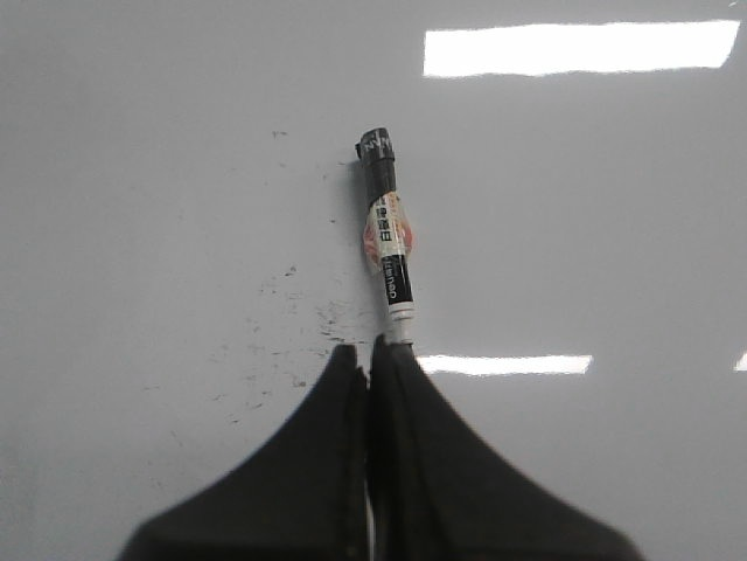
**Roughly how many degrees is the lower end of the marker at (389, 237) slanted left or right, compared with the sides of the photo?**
right by 9°

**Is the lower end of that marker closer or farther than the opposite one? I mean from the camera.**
closer

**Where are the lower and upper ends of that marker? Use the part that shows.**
(405, 343) and (372, 129)

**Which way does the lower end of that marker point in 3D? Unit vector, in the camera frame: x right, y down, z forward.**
x=0.14, y=0.98, z=-0.17

